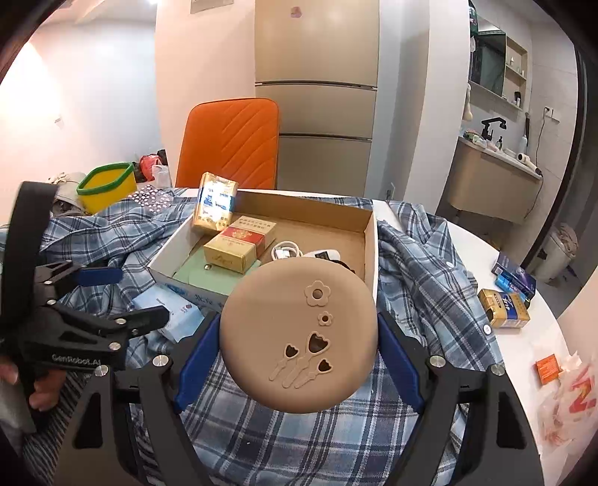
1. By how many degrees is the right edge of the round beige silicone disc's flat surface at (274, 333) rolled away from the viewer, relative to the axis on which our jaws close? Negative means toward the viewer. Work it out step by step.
Normal (right, down, forward): (-0.05, -0.44, -0.89)
Line between the fingertips: (1.00, 0.00, 0.00)
Result: -3
